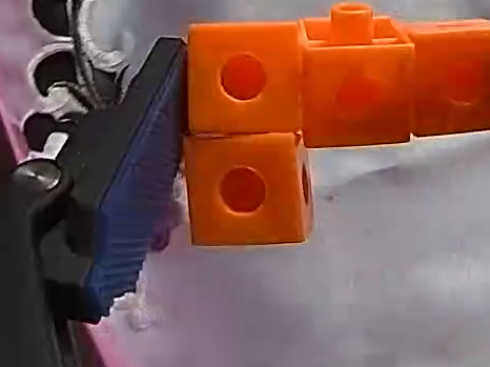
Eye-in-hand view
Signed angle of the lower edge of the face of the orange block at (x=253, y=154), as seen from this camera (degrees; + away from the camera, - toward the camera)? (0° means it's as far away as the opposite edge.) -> 4
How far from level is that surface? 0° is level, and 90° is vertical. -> 23 degrees.
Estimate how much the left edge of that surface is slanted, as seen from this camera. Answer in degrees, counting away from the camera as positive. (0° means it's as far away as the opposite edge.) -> 5
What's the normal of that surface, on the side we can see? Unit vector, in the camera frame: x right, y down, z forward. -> [-0.11, 0.12, -0.99]
